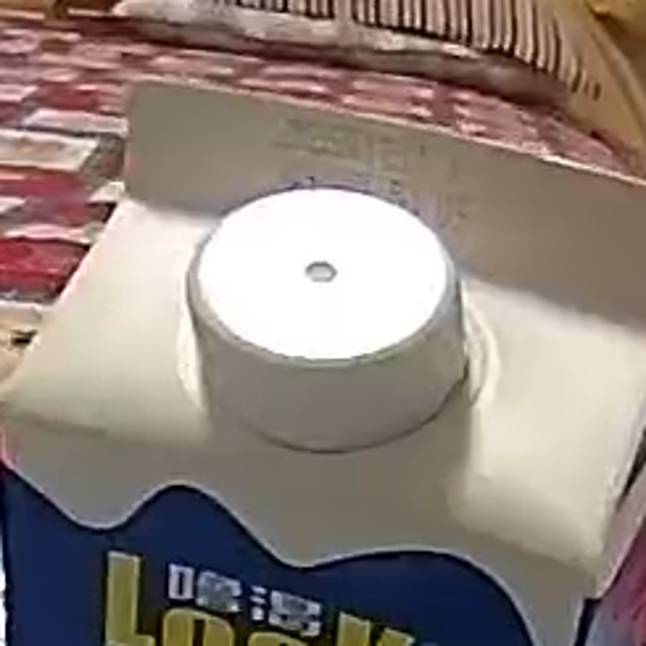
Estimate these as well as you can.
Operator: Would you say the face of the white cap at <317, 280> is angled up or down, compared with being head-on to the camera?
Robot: Up.
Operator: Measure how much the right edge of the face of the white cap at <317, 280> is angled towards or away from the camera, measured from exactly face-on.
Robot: Towards by 8 degrees.
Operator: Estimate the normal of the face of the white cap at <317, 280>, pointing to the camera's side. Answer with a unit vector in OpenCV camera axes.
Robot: [-0.10, -0.64, -0.76]
